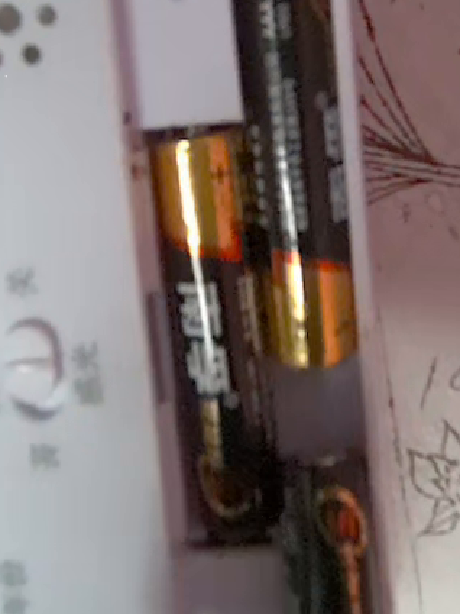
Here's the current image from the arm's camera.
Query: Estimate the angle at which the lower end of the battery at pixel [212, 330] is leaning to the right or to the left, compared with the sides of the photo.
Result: to the right by 8°
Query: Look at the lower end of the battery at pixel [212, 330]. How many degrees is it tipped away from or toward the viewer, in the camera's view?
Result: away from the viewer by 18°
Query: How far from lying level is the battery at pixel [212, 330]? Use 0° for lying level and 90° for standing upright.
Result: 2°
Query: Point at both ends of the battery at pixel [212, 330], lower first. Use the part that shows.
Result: [241, 544] and [185, 130]
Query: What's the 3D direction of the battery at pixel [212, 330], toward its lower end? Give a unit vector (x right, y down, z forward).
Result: x=0.14, y=0.95, z=0.27
